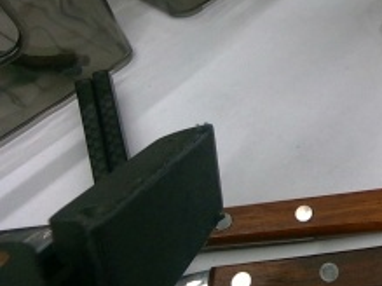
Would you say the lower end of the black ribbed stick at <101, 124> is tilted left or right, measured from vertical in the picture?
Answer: right
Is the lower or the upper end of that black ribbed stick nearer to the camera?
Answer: the lower end
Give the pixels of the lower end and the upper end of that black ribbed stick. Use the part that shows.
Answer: <111, 175> and <91, 71>
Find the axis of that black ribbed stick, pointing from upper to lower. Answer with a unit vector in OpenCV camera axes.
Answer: (0.24, 0.74, -0.63)
